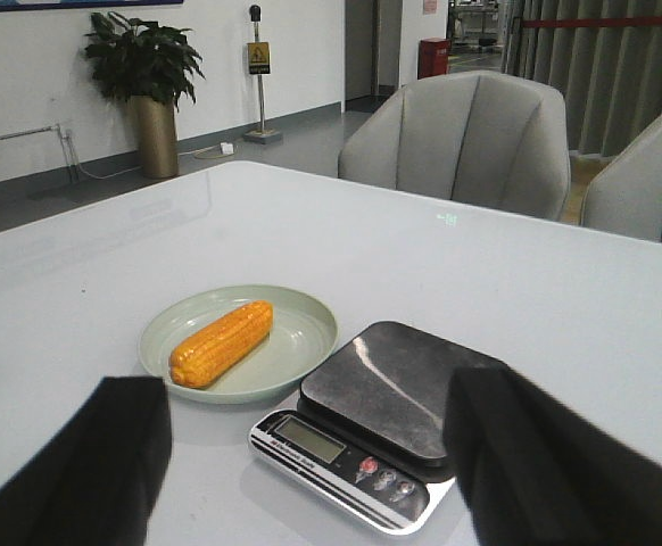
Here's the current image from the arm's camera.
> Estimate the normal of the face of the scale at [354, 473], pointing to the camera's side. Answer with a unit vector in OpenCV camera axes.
x=-0.07, y=-0.85, z=-0.52
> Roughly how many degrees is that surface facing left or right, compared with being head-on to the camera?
3 degrees left
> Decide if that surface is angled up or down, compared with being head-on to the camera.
Up
